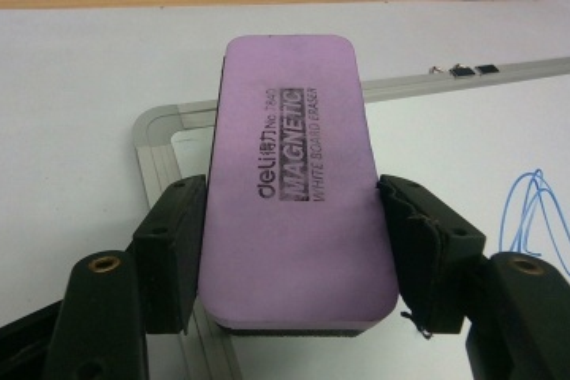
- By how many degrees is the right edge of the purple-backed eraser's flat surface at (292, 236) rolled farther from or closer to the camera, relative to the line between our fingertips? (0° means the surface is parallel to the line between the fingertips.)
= 0°
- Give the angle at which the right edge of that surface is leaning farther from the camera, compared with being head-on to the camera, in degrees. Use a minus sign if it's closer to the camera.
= 6
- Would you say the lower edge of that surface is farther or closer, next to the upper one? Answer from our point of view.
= closer
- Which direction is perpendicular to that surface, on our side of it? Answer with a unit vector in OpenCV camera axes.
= [0.07, -0.45, -0.89]
